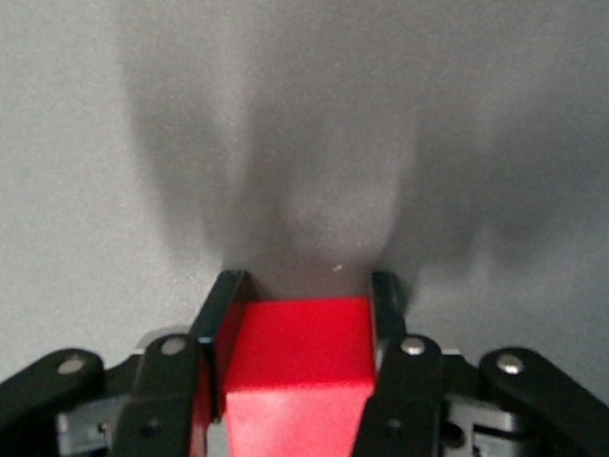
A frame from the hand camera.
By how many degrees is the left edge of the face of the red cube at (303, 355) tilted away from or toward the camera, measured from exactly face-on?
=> 6 deg away from the camera
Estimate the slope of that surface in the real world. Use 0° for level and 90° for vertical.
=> 88 deg
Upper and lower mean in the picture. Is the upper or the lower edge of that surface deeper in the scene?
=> the upper edge
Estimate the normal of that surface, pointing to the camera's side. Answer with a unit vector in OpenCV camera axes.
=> (-0.06, -0.92, -0.38)
